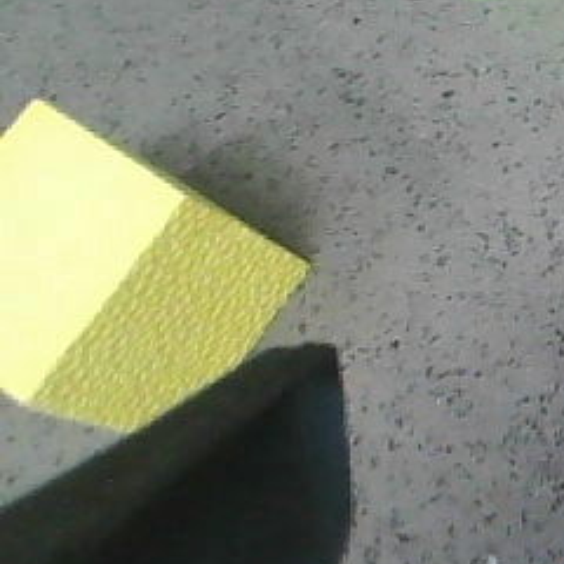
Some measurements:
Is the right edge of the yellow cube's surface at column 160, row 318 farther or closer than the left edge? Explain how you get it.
Normal (right, down, forward): (0.66, 0.47, -0.58)
Result: farther
